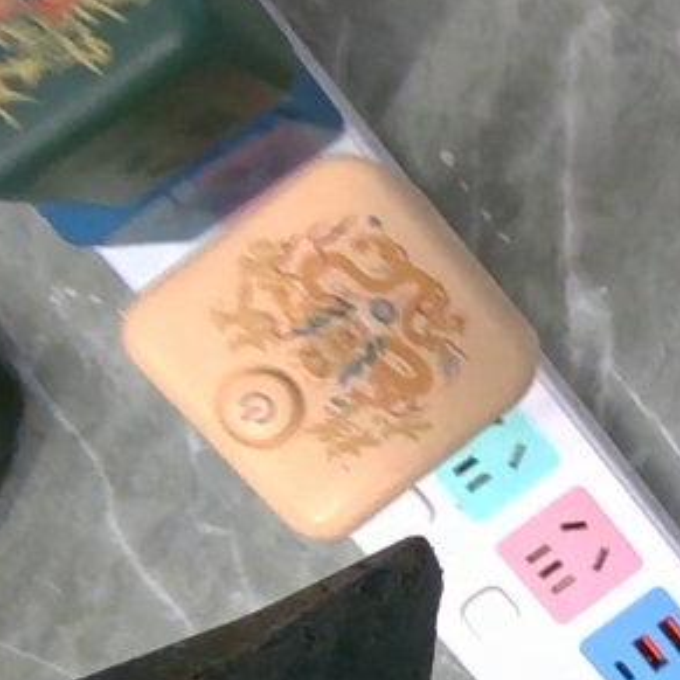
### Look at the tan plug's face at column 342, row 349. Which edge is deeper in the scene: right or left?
The left edge.

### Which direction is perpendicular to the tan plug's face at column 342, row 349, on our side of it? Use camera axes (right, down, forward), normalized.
(-0.19, 0.06, -0.98)

